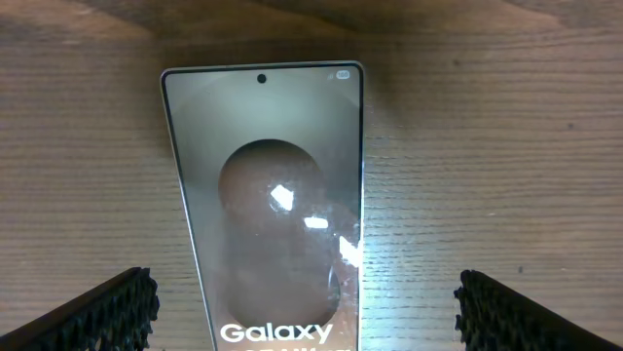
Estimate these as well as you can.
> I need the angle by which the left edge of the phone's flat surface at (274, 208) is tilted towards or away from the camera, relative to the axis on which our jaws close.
towards the camera by 1°
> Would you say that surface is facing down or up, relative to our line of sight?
down
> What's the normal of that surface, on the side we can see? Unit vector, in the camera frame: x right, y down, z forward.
(0.01, 0.35, -0.94)
